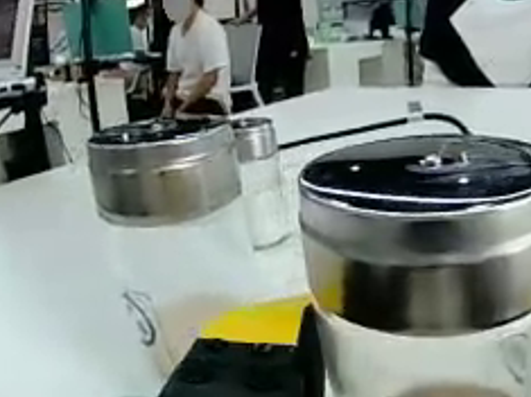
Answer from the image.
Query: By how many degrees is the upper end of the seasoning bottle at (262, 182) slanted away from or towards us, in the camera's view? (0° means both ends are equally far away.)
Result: 18 degrees towards.
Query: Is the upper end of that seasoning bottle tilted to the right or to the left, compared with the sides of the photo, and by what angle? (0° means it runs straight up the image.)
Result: 10 degrees left.
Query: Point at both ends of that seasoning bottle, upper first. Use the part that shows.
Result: (252, 116) and (275, 246)
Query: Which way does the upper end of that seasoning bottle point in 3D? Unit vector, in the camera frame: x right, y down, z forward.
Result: [-0.16, -0.93, -0.34]
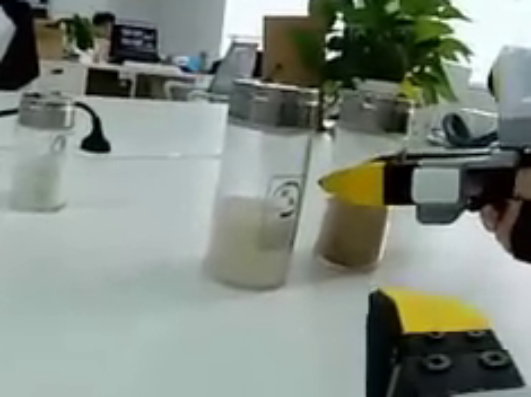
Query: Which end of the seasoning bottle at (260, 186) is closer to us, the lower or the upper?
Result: Upper.
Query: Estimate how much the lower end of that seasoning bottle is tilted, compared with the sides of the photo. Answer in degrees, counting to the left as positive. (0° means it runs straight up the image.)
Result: 11
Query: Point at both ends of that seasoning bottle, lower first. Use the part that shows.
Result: (238, 287) and (278, 84)
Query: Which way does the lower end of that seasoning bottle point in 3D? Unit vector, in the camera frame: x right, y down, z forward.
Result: [-0.18, 0.95, 0.25]
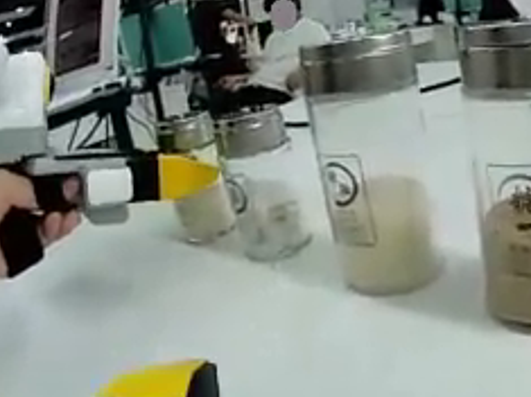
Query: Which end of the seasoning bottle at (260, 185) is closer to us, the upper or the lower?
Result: Upper.
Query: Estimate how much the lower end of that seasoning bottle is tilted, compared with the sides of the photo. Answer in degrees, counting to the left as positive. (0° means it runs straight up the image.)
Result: -11
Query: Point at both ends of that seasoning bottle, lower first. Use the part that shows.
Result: (277, 259) and (247, 111)
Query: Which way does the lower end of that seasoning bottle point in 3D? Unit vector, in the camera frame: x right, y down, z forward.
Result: [0.19, 0.93, 0.32]
